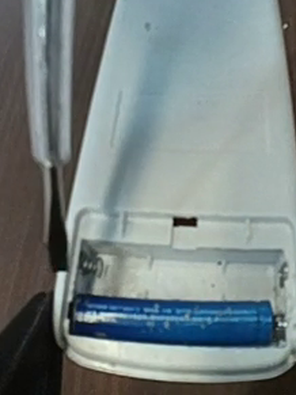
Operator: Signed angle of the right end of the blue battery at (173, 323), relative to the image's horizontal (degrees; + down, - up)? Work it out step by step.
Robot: Ends: right (275, 324); left (71, 314)
Result: 3
